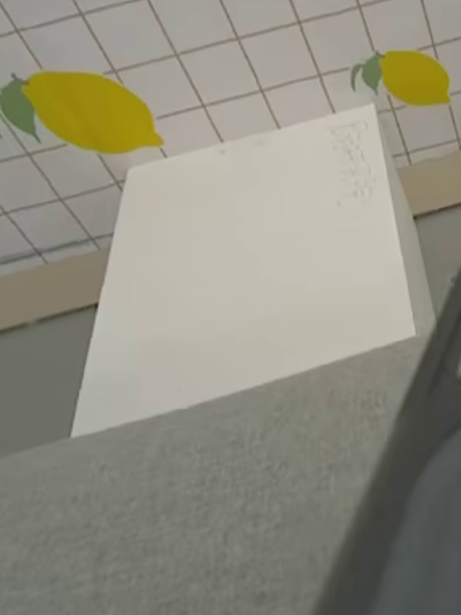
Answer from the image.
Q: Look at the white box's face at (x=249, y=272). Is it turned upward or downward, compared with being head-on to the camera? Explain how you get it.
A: Normal (right, down, forward): [-0.39, -0.63, -0.67]
Result: upward
